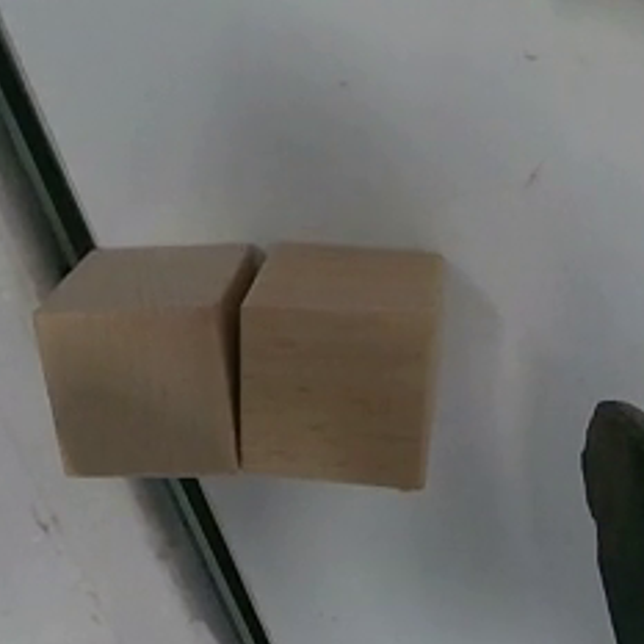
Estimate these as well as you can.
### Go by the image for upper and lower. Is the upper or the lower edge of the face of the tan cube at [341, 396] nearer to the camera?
The upper edge

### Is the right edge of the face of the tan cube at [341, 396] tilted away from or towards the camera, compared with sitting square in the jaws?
Towards the camera

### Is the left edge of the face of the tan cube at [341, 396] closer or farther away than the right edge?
Farther away

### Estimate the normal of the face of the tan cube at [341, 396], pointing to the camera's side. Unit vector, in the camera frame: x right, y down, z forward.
(-0.14, 0.38, -0.91)

